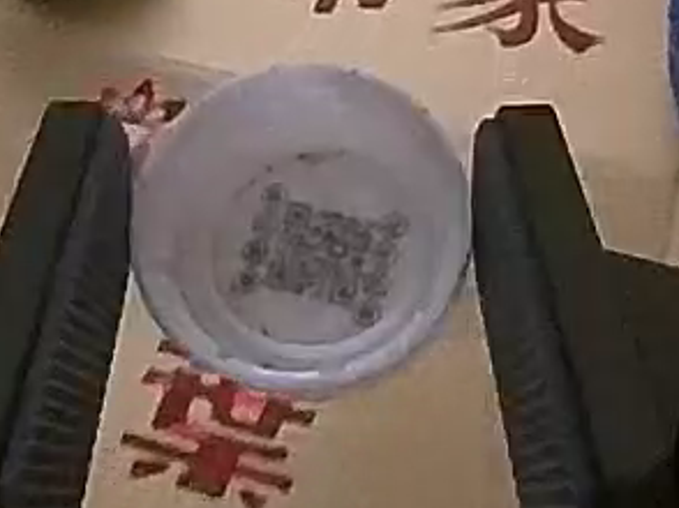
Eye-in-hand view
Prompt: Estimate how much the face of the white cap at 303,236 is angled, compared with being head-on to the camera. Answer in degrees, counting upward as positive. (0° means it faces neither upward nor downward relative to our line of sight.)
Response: -2

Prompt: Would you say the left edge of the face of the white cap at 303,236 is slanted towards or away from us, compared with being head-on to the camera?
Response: Away

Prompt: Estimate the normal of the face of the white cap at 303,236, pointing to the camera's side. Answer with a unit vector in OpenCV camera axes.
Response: [-0.16, 0.05, -0.99]

